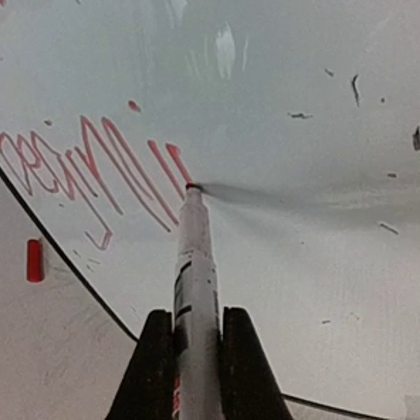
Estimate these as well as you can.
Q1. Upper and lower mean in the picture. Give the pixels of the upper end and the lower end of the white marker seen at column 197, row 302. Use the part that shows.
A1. column 196, row 185 and column 198, row 419

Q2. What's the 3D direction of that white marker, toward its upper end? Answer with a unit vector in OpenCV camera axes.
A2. [-0.03, -0.50, 0.87]

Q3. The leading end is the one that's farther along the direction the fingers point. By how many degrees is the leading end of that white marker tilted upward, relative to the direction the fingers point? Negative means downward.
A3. -12

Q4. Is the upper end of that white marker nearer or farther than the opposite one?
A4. Farther

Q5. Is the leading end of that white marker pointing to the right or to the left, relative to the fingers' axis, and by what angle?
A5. 1° to the left

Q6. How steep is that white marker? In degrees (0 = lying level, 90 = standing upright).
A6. 30°

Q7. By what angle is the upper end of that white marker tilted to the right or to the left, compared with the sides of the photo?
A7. 1° to the left

